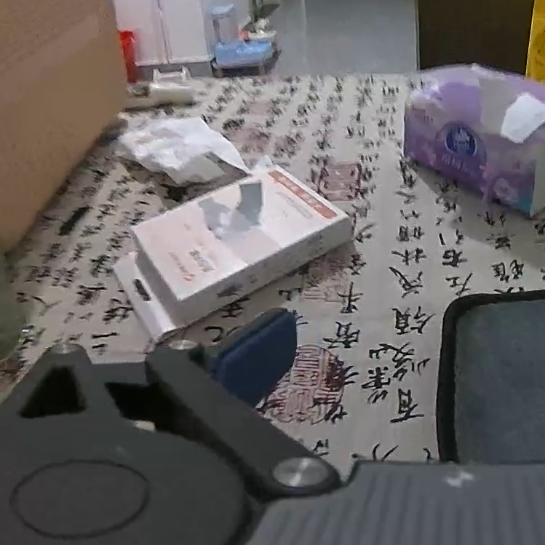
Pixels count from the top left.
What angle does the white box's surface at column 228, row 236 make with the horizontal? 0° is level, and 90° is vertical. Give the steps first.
Normal (right, down, forward): [-0.14, -0.74, -0.66]
Up: [-0.17, -0.74, -0.65]
Result: 2°
